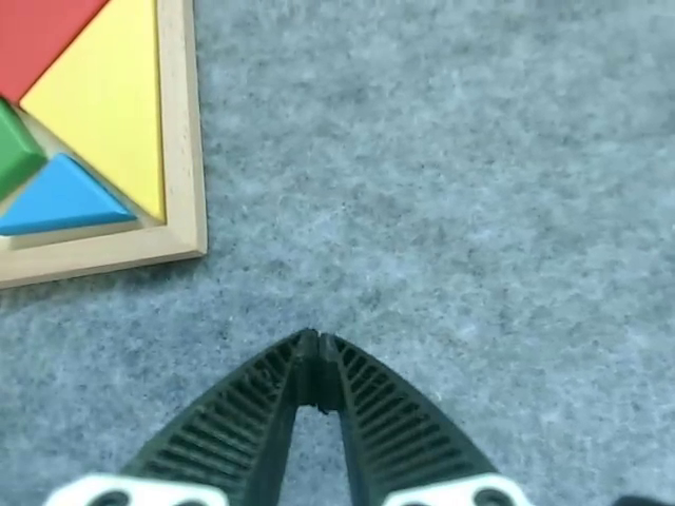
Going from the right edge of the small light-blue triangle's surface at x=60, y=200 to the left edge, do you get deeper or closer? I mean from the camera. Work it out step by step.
Normal (right, down, forward): x=-0.15, y=-0.17, z=-0.97
Result: deeper
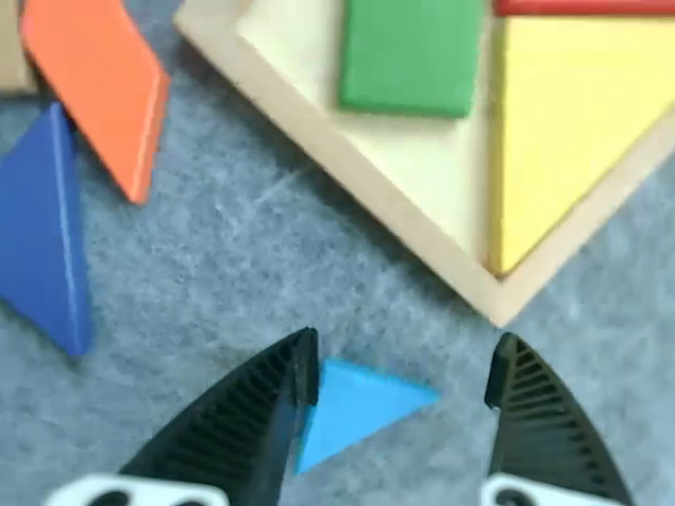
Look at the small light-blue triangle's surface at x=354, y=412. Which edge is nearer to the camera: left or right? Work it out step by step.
Normal (right, down, forward): x=0.11, y=0.14, z=-0.98
Result: left
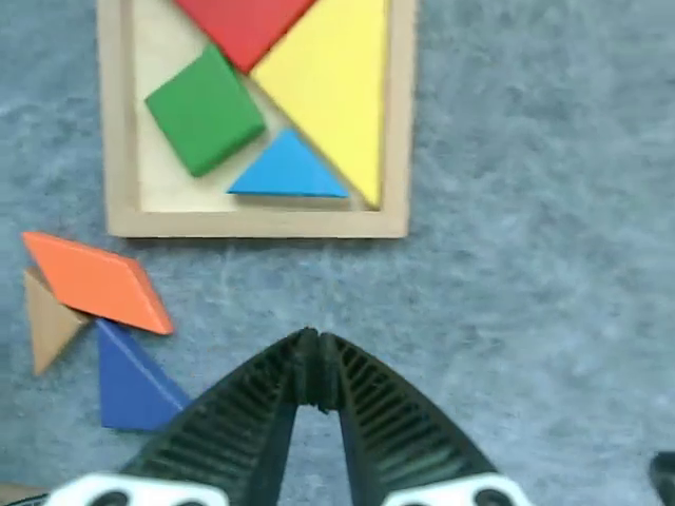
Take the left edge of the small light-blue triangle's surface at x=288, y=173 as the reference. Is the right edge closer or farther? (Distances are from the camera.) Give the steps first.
Normal (right, down, forward): x=-0.16, y=0.11, z=-0.98
Result: closer
